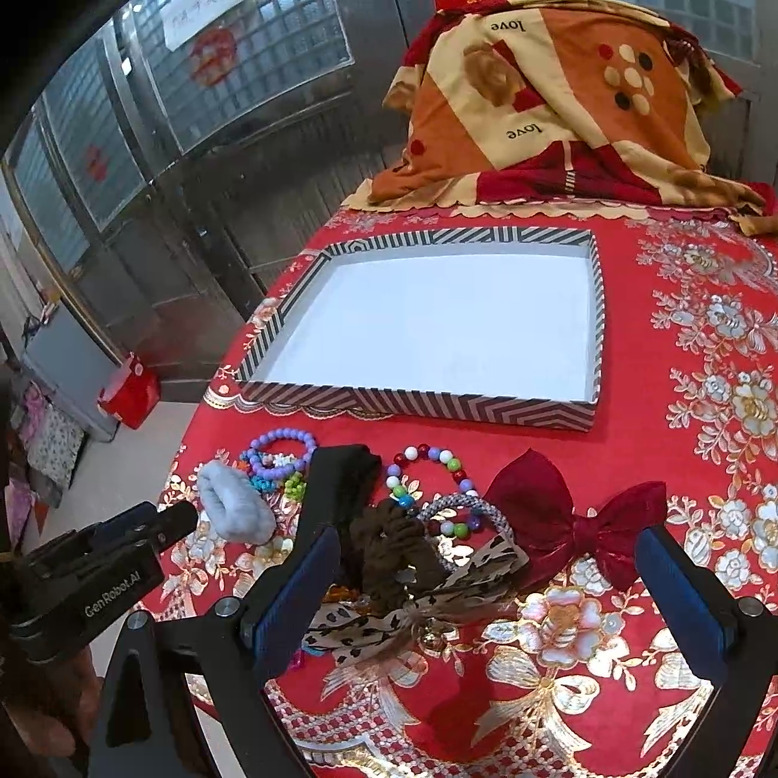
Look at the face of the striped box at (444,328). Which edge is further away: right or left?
the left edge
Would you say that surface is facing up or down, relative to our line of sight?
up
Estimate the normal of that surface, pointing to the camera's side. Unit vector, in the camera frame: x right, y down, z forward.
(-0.34, -0.59, -0.73)
